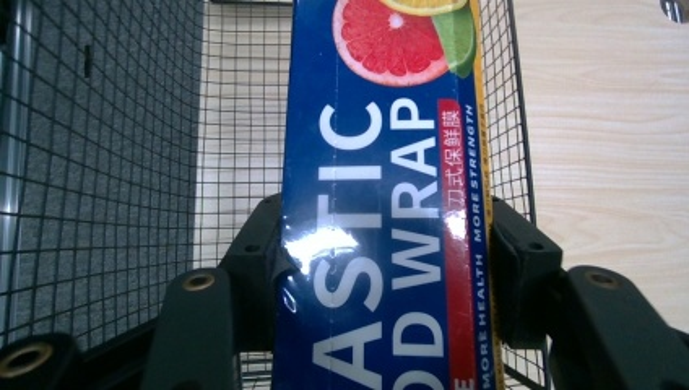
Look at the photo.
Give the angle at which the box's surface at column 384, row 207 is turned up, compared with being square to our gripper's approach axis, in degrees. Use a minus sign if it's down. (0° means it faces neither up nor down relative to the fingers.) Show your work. Normal (right, down, forward): [-0.05, -0.21, -0.98]
Fingers: [0.00, -0.32, 0.95]
Result: 31
